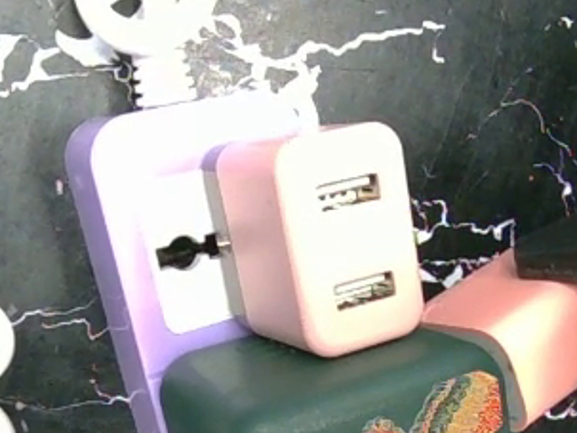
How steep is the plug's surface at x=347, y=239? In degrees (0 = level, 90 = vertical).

2 deg

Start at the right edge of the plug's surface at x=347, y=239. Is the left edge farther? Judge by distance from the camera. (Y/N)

N

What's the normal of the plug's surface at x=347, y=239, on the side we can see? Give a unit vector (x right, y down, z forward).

(0.36, 0.03, -0.93)

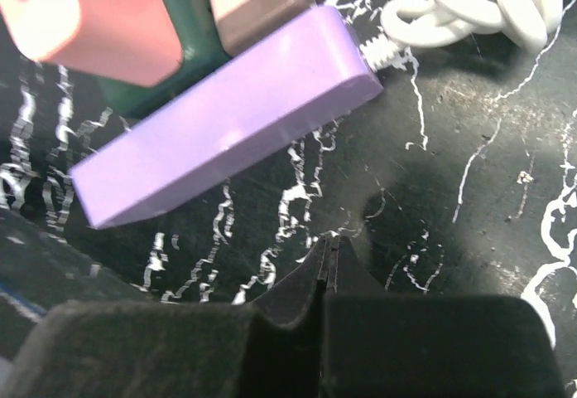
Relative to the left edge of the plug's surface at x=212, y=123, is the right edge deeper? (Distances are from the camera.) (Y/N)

N

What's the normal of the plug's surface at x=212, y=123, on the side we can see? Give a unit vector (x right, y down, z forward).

(-0.41, 0.13, -0.90)

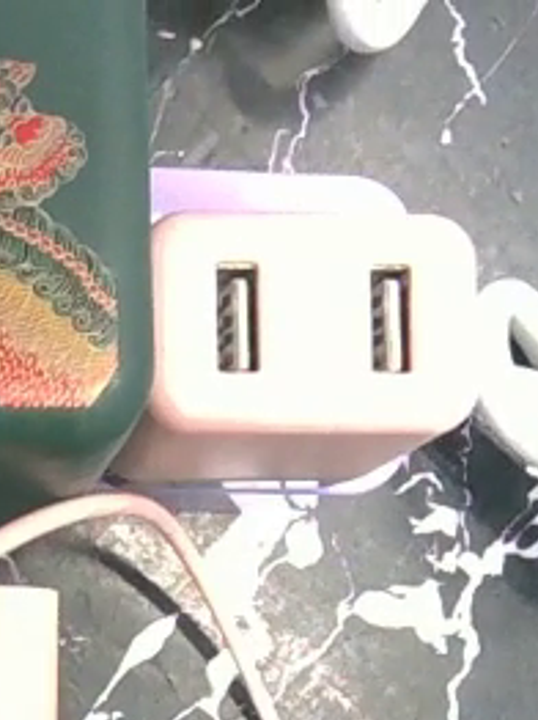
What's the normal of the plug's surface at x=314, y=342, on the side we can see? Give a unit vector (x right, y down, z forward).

(0.31, -0.24, -0.92)

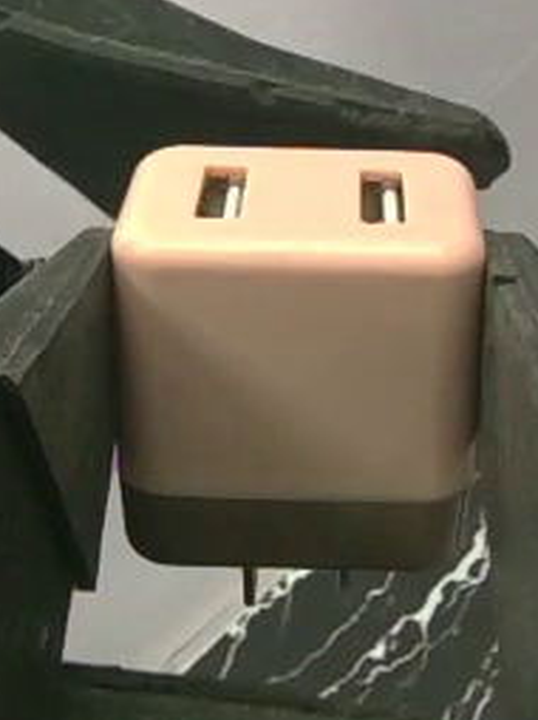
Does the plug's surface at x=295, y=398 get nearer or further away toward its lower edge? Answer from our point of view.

further away

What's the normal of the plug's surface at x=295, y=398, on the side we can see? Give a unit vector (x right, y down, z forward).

(-0.11, 0.51, -0.85)

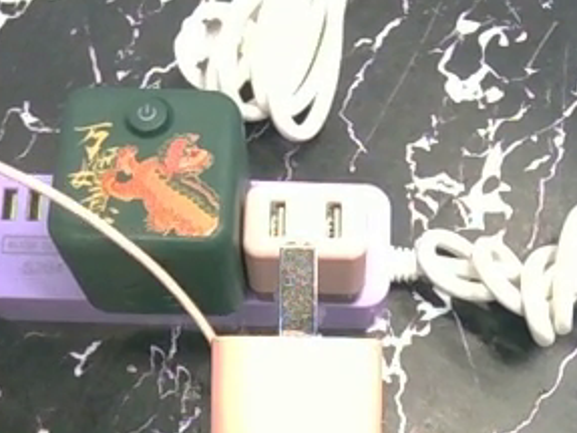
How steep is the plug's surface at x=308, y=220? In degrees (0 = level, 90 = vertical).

4 deg

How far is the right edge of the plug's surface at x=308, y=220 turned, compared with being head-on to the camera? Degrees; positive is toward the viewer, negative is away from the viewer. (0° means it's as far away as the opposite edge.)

-2

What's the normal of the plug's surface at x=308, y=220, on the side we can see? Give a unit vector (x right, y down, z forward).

(0.02, -0.42, -0.91)

